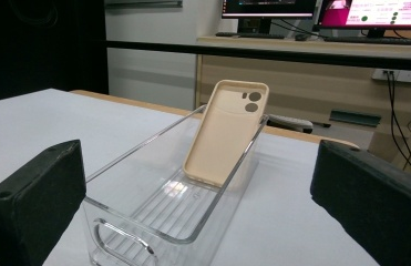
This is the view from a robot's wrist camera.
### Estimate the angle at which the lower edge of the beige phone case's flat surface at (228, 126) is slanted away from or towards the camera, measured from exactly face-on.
36° towards

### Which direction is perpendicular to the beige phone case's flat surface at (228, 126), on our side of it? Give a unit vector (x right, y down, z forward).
x=-0.12, y=-0.57, z=-0.81

